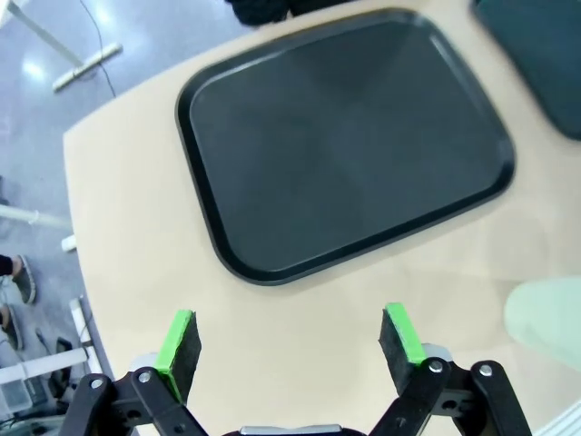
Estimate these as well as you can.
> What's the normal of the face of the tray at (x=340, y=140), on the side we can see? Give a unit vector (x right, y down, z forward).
x=-0.11, y=-0.17, z=-0.98
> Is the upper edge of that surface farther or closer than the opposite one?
farther
